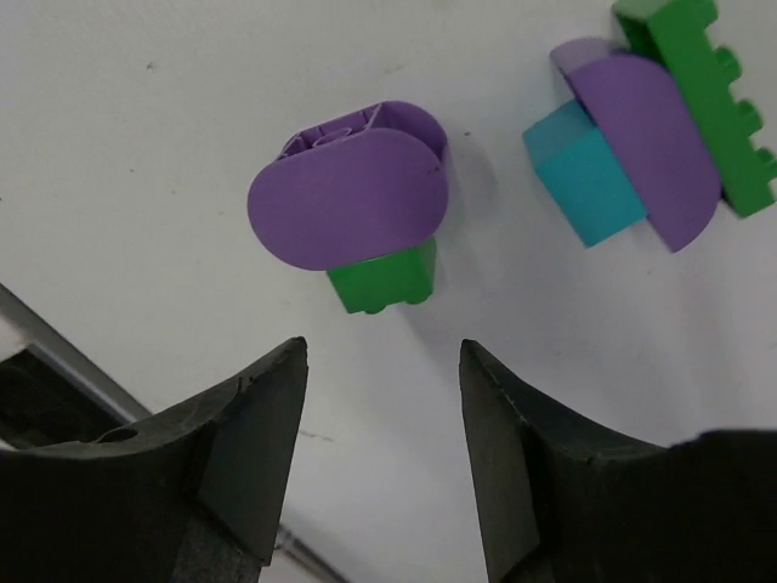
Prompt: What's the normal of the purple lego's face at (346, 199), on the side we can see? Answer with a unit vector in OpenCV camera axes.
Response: [-0.14, 0.56, -0.82]

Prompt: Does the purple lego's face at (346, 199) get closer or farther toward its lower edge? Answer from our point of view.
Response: farther

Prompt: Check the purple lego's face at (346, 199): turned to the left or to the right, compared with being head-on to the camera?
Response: left

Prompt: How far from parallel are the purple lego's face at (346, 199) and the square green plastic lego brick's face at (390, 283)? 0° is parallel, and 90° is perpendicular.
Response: 5 deg

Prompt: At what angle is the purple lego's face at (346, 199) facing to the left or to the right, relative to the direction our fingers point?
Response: left by 6 deg

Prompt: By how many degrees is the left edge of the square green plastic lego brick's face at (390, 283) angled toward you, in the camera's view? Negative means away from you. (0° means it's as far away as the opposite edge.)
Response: -6

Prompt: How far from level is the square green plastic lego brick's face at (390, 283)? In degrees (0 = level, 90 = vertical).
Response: 3 deg

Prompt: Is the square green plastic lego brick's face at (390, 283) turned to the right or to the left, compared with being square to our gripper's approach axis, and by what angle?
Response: left by 3 deg

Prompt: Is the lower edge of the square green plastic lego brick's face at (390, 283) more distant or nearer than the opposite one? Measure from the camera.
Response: more distant

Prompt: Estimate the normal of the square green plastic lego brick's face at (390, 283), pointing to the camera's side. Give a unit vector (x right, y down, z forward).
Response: [-0.08, 0.62, -0.78]

